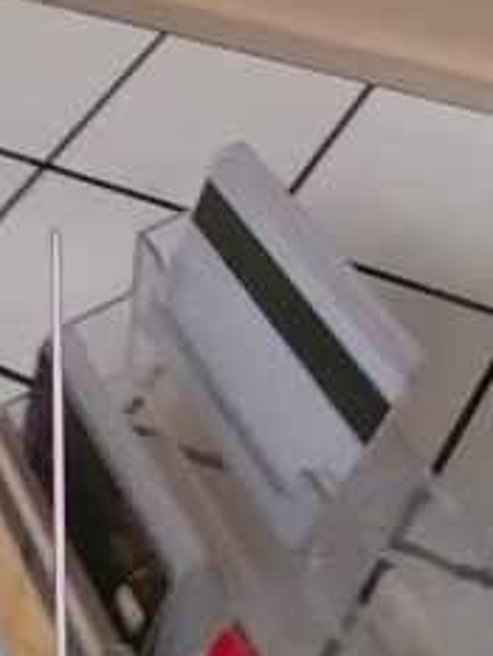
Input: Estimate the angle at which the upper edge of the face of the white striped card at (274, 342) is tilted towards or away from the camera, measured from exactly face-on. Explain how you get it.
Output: Normal (right, down, forward): x=-0.77, y=-0.02, z=-0.64
Result: 1 degree away from the camera.
